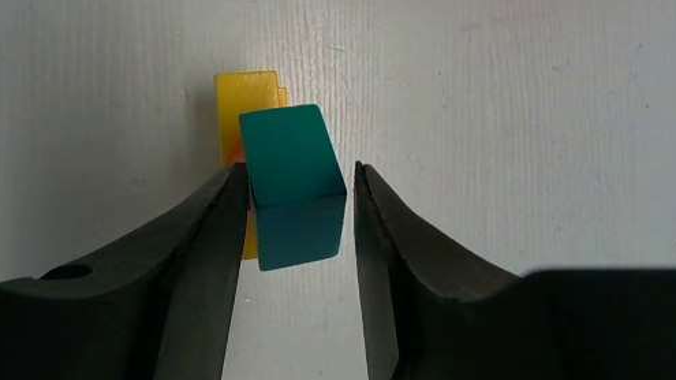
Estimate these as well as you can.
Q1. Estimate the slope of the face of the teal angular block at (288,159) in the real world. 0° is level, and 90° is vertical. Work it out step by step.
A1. Normal (right, down, forward): (0.07, -0.58, -0.81)
Up: (0.24, 0.14, -0.96)
Result: 44°

